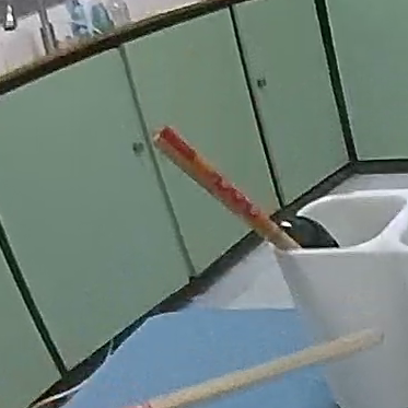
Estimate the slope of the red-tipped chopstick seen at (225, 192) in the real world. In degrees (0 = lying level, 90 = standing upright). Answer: 59 degrees.
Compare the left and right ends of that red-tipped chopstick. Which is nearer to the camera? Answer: Left.
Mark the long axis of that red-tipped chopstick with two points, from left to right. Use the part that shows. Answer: (156, 132) and (296, 252)
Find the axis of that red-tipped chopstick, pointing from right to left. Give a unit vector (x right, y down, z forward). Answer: [-0.74, -0.60, -0.30]
